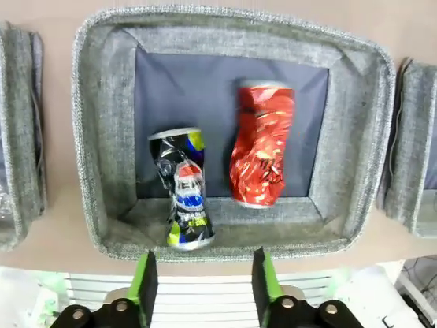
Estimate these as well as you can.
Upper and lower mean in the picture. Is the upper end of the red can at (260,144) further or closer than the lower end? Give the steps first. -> Ends: upper (268,81); lower (250,207)
Axis, lower to upper (right, down, forward): (0.11, -0.96, -0.26)
Result: closer
